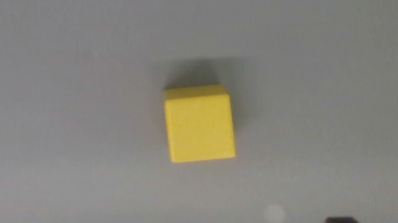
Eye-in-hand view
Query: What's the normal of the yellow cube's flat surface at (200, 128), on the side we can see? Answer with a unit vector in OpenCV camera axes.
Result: [0.10, 0.18, -0.98]
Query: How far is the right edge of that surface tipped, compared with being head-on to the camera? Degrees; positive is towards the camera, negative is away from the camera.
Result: -6
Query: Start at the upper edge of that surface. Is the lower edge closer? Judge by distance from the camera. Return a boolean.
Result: false
